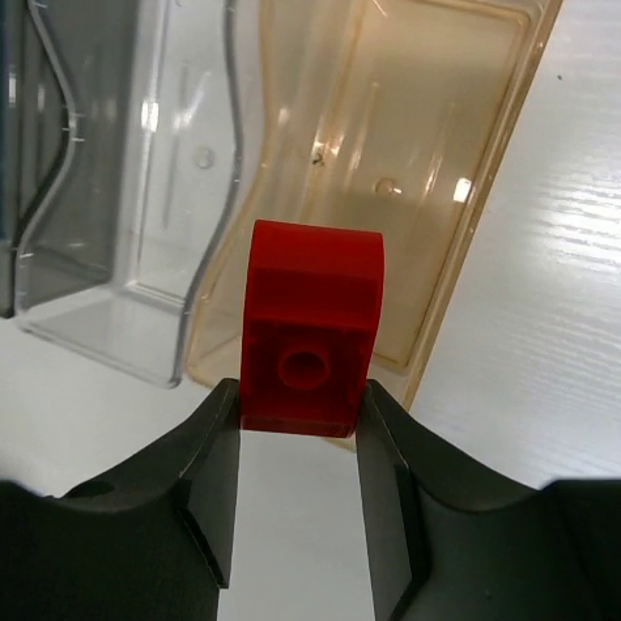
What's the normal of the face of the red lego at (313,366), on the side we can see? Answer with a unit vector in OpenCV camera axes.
x=-0.01, y=0.48, z=-0.88

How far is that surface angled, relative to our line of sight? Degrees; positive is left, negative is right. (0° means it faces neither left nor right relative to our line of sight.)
0

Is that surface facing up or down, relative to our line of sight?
down

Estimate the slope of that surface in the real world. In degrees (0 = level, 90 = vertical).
24°

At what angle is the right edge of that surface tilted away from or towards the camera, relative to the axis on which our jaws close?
1° towards the camera

